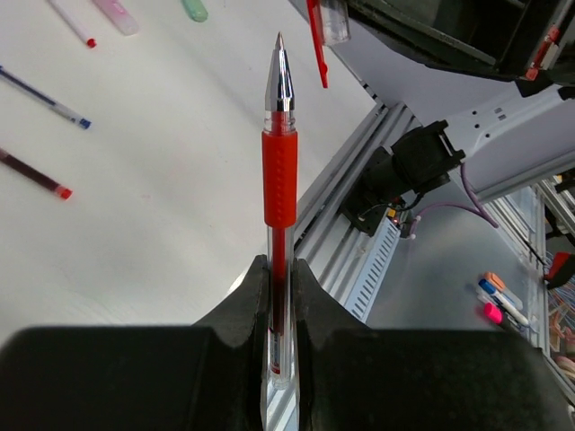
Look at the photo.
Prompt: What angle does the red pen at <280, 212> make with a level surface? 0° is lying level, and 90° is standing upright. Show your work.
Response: Ends: lower <281, 388>; upper <279, 33>
Axis, upper to lower (right, down, forward): (-0.01, 0.91, 0.42)
Up: (0.56, -0.39, -0.73)
Result: 41°

